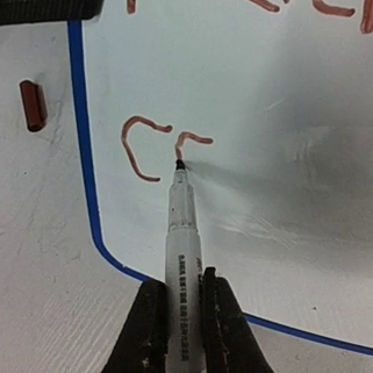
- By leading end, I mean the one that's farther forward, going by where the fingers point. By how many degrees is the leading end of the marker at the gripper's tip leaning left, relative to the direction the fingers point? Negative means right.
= 1
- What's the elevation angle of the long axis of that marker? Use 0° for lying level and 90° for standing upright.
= 34 degrees
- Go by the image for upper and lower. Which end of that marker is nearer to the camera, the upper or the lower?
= Lower
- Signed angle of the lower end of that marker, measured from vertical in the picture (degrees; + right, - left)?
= 1
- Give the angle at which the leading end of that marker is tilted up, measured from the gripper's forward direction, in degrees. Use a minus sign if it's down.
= -2
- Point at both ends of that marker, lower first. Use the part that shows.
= (186, 372) and (181, 159)
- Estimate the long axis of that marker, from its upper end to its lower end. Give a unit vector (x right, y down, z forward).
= (0.02, 0.61, -0.79)
